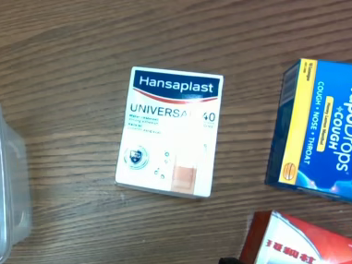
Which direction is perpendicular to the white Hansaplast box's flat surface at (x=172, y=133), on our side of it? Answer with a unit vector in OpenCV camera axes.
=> x=0.19, y=-0.25, z=-0.95
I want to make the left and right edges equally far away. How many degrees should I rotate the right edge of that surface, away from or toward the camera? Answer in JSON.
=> {"turn": "toward", "degrees": 11}
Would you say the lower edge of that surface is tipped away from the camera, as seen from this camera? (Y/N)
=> N
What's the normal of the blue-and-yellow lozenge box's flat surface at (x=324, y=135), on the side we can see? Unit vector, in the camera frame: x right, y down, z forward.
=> x=0.14, y=-0.25, z=-0.96
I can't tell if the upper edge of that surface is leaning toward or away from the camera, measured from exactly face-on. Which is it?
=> away
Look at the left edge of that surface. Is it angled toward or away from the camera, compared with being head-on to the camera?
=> toward
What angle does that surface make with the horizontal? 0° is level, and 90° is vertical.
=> 2 deg
